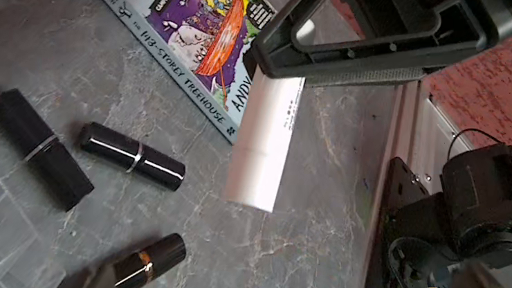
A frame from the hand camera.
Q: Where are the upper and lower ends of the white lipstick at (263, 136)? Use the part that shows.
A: (278, 70) and (246, 206)
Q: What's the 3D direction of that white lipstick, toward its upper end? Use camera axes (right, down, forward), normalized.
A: [0.25, -0.96, 0.10]
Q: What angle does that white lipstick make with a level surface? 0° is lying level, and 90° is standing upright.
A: 27 deg
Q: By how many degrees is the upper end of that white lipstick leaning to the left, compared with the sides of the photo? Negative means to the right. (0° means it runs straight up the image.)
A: -13
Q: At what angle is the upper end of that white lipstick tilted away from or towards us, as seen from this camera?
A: away by 7 deg
